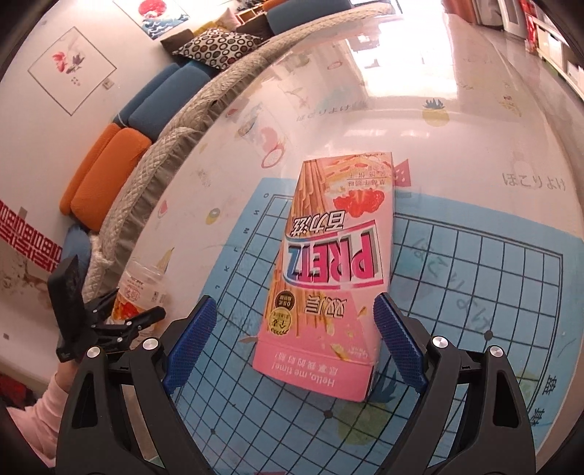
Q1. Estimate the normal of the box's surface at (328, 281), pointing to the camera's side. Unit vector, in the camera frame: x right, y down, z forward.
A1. (-0.48, -0.44, -0.76)

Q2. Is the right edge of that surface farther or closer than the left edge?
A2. closer

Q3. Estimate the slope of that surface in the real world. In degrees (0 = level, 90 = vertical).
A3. 0 degrees

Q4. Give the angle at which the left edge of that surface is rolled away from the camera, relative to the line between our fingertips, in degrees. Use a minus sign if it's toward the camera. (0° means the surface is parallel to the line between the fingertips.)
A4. 28

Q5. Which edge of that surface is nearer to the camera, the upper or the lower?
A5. lower

